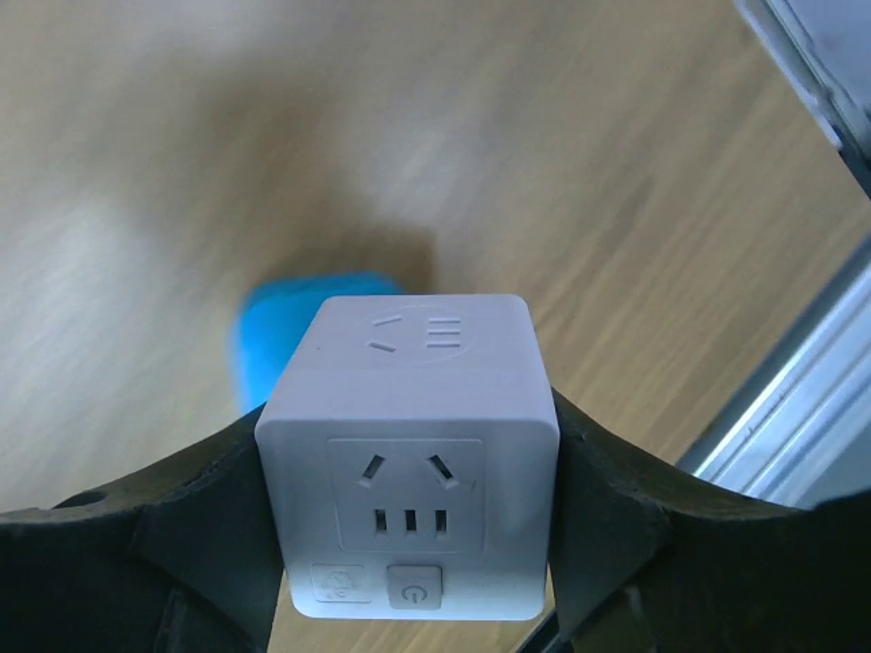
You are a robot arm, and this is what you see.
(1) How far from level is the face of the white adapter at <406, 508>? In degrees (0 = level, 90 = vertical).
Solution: 20 degrees
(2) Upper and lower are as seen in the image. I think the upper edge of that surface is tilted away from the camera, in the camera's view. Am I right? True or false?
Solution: false
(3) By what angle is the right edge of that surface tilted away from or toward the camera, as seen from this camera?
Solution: toward the camera by 6 degrees
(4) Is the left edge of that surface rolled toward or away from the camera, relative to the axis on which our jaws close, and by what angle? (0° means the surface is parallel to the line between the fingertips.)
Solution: away from the camera by 1 degree
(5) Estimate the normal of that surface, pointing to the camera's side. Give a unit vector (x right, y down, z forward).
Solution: x=-0.03, y=0.40, z=-0.92
